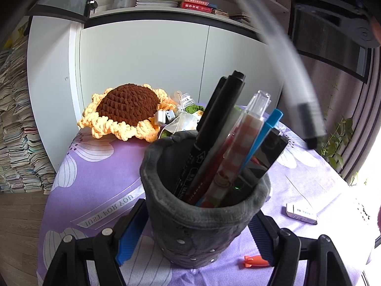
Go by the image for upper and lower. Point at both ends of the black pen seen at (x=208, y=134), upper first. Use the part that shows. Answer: (x=240, y=72) and (x=176, y=197)
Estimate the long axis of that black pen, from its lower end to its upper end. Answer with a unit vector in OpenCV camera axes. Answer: [0.40, -0.85, -0.35]
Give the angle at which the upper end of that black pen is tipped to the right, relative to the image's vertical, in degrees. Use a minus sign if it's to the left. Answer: 27
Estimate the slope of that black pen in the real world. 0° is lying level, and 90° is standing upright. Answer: 70°
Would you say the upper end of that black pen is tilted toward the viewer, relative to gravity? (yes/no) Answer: no
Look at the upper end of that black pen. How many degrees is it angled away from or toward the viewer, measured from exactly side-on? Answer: 18° toward
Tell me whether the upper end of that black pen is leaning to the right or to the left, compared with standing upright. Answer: right
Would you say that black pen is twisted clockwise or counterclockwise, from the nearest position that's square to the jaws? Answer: CW
